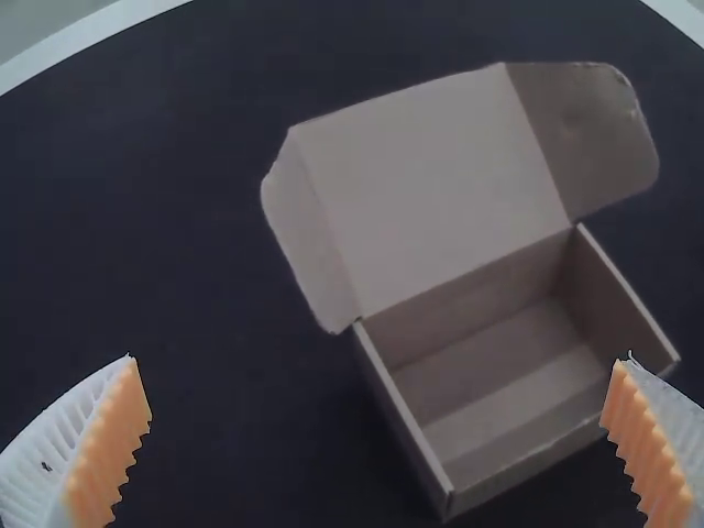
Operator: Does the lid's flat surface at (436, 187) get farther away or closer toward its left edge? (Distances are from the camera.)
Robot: closer
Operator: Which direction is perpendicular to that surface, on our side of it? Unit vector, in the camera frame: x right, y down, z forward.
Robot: (0.17, -0.01, -0.99)
